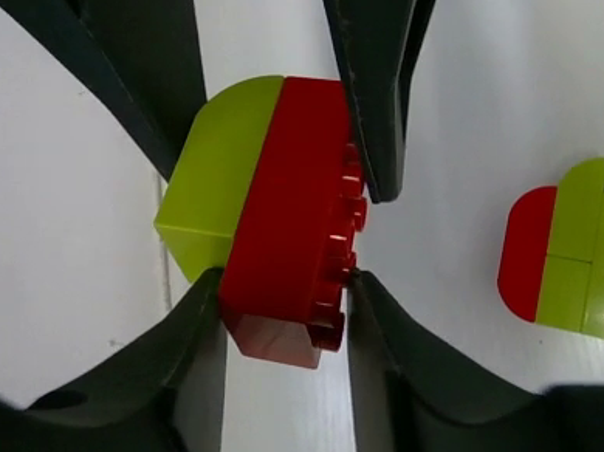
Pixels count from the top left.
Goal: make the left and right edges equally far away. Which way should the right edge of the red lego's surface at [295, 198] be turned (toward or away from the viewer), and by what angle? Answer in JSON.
{"turn": "away", "degrees": 6}
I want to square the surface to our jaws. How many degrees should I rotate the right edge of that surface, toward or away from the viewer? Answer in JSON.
{"turn": "away", "degrees": 5}
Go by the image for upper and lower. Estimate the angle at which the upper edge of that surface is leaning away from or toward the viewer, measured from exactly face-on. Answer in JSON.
{"direction": "away", "degrees": 31}
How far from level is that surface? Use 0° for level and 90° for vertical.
29°
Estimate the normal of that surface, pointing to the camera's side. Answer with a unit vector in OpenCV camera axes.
[-0.08, -0.47, -0.88]
